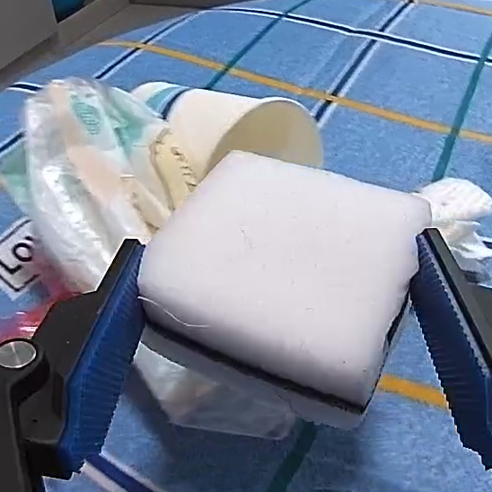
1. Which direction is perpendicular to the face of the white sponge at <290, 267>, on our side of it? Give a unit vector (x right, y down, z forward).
[-0.03, -0.67, -0.74]
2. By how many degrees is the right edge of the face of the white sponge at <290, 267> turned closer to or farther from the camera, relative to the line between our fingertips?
0 degrees
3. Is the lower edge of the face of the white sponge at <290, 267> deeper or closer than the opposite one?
closer
